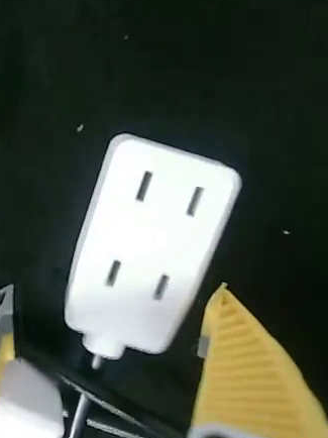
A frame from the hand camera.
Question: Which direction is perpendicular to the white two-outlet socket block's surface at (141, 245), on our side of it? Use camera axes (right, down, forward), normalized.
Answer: x=0.17, y=0.20, z=-0.96

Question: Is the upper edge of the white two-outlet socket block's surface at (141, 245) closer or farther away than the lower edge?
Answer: closer

